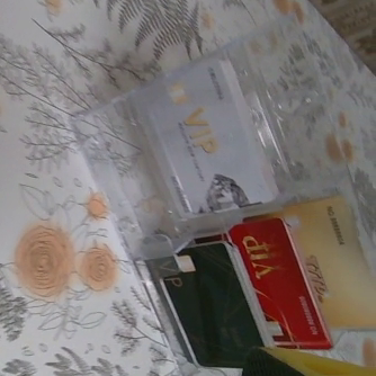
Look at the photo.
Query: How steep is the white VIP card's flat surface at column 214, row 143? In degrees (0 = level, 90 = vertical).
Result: 76°
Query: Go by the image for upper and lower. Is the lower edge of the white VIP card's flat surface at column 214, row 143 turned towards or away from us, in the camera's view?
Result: Away
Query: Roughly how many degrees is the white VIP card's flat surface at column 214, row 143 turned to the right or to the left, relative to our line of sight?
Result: Left by 12°
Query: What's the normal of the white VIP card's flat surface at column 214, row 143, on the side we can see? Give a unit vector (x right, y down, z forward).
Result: (-0.26, 0.34, -0.90)
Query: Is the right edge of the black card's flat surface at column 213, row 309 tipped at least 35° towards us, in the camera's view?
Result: No
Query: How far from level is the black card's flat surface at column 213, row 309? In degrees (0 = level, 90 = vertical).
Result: 77°
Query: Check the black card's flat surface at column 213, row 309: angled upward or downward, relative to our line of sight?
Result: Down
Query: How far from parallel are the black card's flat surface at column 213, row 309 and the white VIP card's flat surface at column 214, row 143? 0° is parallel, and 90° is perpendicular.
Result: 1°
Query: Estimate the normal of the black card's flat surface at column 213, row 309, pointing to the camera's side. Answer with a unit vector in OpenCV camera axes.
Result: (-0.28, 0.33, -0.90)
